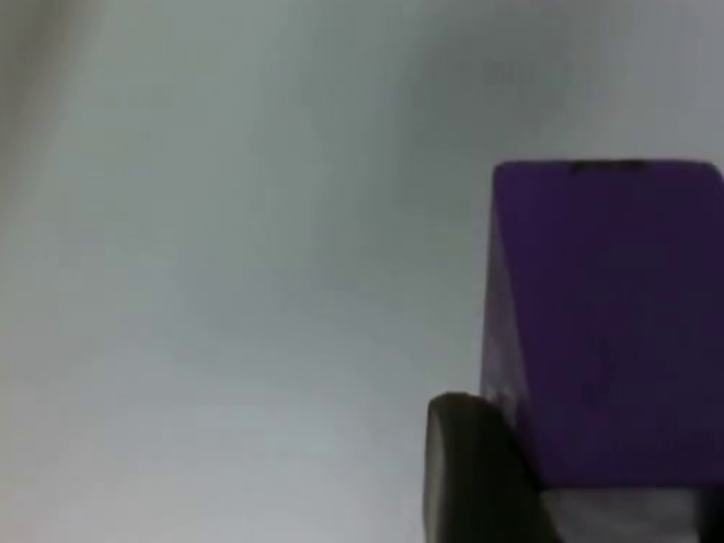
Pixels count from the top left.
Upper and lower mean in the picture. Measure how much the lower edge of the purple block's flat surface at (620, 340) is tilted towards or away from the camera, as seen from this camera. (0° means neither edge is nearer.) Towards by 30 degrees
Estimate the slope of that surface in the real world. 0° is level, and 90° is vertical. 33 degrees
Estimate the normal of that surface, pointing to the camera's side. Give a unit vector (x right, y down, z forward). x=0.01, y=-0.55, z=-0.84
